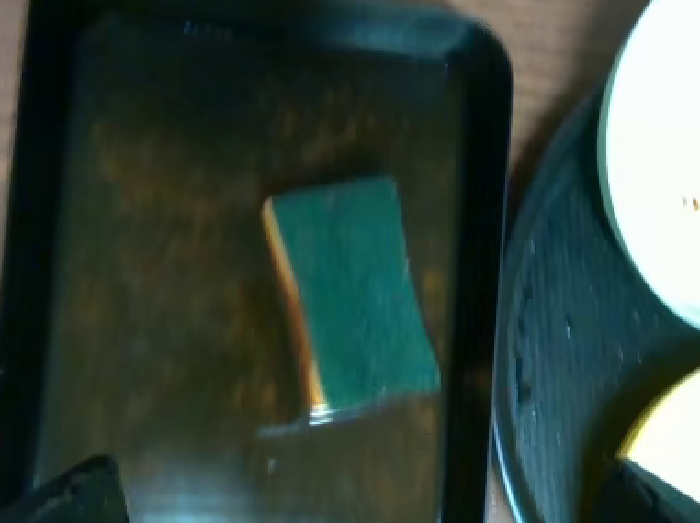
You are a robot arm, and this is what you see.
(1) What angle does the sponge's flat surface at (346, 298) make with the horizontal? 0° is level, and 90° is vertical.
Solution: 2°.
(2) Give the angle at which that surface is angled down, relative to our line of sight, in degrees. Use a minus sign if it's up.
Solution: -2
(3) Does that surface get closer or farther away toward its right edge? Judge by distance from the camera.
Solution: Farther away.
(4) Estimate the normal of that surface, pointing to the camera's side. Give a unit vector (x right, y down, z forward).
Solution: x=0.17, y=-0.09, z=-0.98
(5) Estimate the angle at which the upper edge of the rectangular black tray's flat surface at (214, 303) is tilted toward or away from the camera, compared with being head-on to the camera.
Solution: 0°.
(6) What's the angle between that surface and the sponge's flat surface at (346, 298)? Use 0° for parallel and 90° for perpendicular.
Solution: 1°.
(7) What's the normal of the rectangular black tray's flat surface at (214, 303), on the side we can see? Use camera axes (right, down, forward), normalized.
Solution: x=0.18, y=-0.06, z=-0.98
